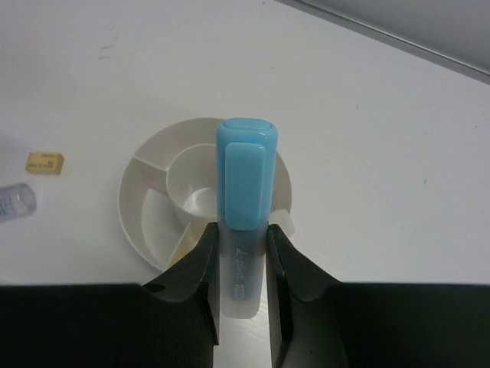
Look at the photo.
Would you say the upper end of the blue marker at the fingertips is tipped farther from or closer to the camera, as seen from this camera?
Closer.
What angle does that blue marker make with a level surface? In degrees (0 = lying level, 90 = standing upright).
56°.
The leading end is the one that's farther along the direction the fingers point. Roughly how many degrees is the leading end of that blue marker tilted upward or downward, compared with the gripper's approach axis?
Up by 75°.
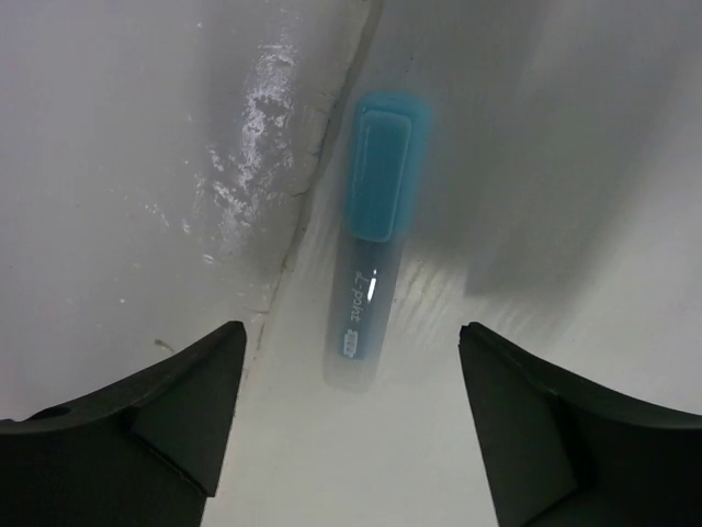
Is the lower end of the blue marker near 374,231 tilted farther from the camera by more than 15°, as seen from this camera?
Yes.
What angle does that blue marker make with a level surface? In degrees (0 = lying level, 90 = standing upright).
4°.
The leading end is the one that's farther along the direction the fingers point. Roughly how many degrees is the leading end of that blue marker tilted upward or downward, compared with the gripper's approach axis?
Up by 74°.
